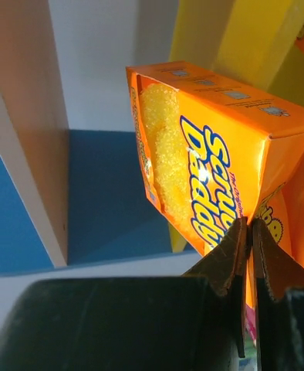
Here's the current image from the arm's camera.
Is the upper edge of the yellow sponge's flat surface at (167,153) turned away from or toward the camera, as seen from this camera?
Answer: Toward the camera.
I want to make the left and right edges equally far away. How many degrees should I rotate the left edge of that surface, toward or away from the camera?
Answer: Turn it 64 degrees toward the camera.
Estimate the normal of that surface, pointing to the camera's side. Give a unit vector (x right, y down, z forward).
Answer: x=-0.88, y=0.32, z=-0.36
